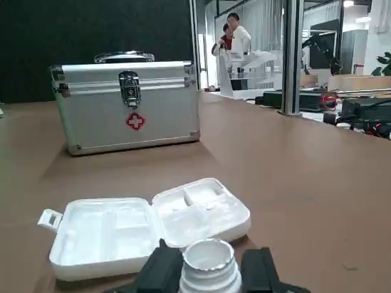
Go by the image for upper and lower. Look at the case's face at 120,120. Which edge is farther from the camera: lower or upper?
Lower.
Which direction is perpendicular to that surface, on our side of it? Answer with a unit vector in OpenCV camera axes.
x=0.22, y=0.25, z=-0.94
